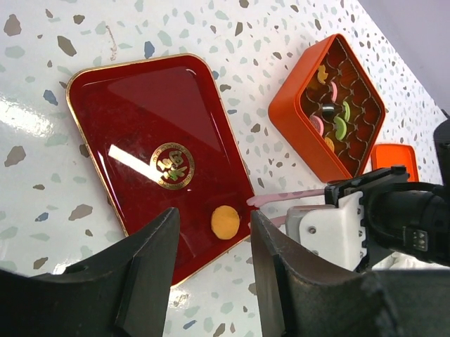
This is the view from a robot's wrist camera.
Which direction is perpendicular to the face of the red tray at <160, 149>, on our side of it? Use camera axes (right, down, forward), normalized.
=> [0.54, -0.08, -0.84]
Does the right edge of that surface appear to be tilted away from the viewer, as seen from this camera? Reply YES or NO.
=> YES
